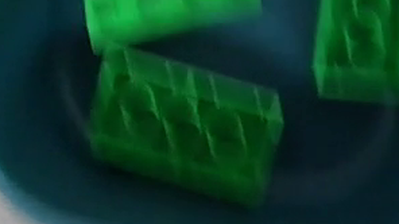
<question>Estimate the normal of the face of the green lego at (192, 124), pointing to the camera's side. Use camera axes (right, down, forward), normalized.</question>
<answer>x=-0.11, y=0.15, z=-0.98</answer>
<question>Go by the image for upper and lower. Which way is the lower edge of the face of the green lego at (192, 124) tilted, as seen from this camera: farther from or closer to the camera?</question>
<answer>Farther.</answer>
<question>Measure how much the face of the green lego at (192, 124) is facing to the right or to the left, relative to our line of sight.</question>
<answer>Left by 7 deg.</answer>
